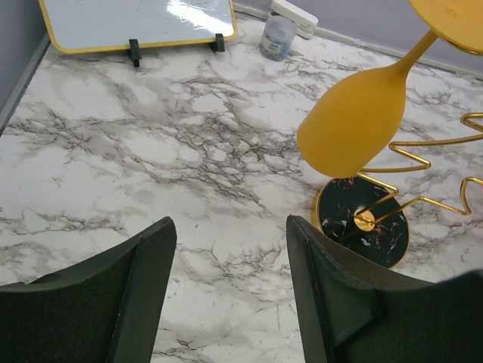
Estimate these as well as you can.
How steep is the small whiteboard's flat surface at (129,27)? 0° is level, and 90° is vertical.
33 degrees
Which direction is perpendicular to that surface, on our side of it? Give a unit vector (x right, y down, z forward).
x=0.39, y=0.10, z=-0.92
